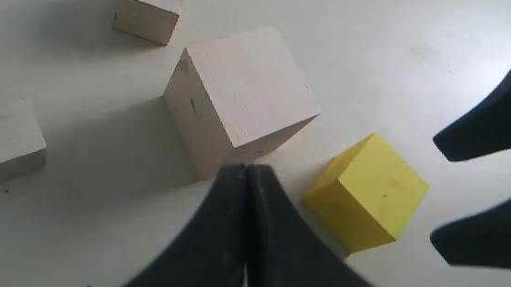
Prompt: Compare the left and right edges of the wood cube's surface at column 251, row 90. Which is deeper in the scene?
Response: the right edge

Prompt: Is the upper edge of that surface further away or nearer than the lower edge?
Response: further away

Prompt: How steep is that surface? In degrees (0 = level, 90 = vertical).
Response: 1 degree

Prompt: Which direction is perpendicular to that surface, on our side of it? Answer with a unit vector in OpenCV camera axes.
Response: [0.38, -0.36, -0.85]

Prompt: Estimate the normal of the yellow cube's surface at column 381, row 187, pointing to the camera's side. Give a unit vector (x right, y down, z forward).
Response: [0.36, -0.36, -0.86]

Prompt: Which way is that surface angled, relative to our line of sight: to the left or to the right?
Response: to the right

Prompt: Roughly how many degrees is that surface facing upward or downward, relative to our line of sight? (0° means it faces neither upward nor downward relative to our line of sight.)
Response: upward by 21 degrees

